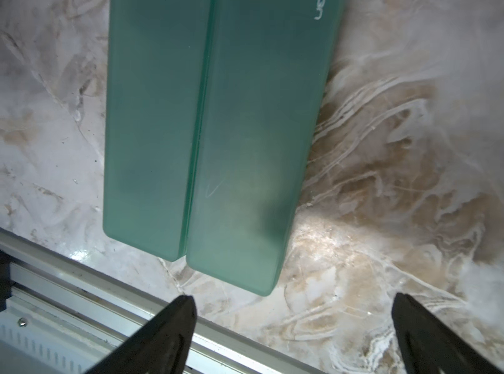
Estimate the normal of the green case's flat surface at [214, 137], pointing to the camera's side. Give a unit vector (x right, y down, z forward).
[-0.38, 0.19, -0.91]
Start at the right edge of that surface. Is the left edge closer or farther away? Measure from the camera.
Farther away
